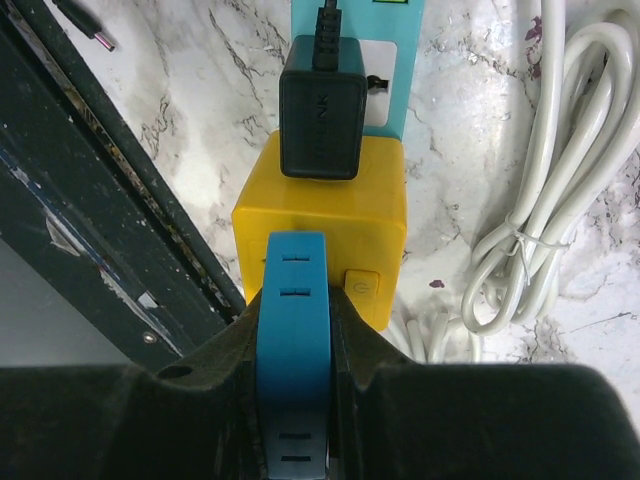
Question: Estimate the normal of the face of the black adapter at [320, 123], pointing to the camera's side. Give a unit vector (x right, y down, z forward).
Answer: (-0.11, 0.61, -0.78)

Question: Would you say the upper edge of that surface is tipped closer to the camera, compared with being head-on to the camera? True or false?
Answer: True

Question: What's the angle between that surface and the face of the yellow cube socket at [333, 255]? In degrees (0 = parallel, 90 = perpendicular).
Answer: 1°

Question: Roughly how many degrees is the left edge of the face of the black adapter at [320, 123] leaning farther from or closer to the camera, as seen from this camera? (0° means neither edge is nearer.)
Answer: 7° farther from the camera

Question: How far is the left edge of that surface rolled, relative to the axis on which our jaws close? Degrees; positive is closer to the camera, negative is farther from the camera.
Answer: -6

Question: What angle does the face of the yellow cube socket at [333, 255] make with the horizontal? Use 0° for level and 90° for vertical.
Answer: 1°

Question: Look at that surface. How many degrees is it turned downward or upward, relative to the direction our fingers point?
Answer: 11° upward

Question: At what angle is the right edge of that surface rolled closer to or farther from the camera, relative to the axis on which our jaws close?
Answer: 7° closer to the camera

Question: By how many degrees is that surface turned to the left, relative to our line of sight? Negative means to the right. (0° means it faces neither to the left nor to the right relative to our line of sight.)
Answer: 7

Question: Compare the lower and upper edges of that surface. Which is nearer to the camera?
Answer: The upper edge

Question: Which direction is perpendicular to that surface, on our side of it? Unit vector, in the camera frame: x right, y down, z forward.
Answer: (-0.12, 0.61, -0.78)

